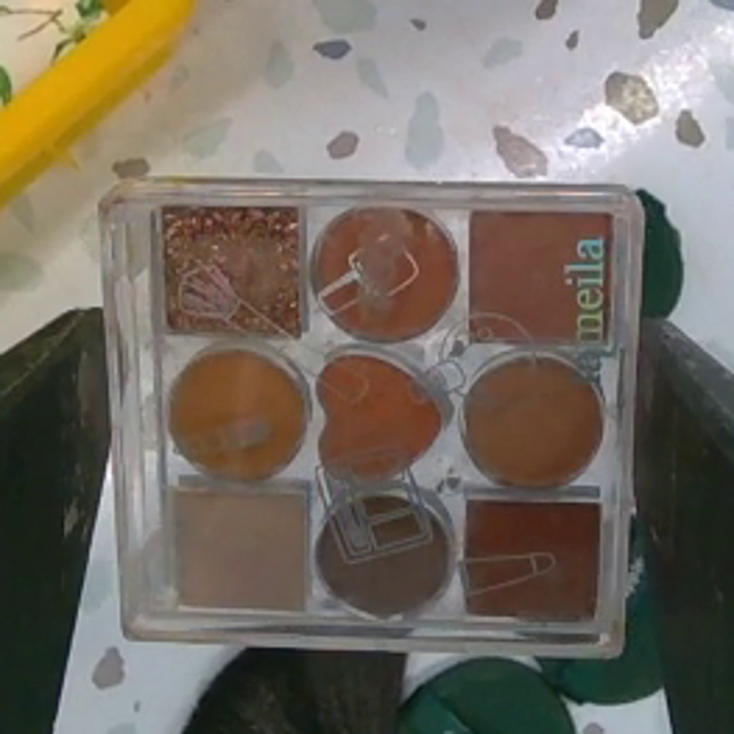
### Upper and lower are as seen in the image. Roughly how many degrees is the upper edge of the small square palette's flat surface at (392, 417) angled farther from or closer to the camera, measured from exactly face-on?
22° closer.

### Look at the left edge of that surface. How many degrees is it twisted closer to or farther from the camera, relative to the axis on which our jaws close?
4° farther.

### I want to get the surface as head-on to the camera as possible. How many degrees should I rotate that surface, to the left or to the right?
Turn it 5° right.

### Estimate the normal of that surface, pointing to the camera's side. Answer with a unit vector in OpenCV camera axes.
[-0.10, 0.33, -0.94]

